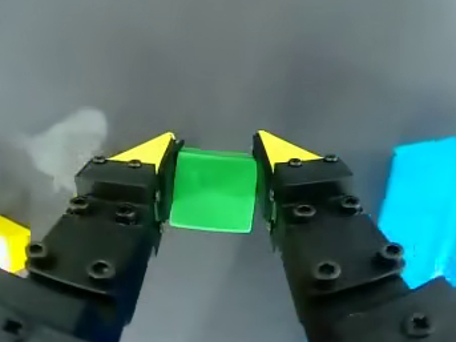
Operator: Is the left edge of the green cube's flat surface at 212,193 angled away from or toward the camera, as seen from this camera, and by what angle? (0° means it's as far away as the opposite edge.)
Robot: away from the camera by 4 degrees
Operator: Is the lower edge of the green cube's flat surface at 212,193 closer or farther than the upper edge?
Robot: farther
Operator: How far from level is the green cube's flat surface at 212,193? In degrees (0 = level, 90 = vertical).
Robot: 9 degrees
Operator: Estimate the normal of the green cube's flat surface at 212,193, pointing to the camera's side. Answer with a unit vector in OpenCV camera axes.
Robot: x=-0.01, y=0.25, z=-0.97
